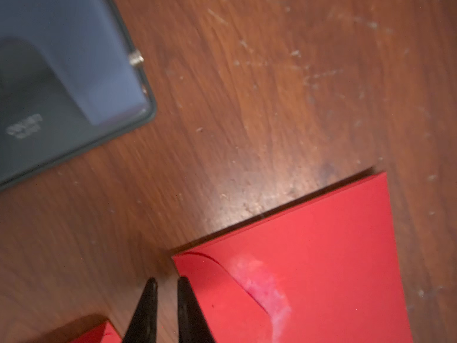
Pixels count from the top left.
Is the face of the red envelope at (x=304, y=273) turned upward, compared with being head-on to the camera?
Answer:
No.
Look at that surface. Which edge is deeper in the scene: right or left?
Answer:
Right.
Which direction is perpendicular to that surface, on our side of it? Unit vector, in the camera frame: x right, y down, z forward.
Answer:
(0.30, 0.18, -0.93)
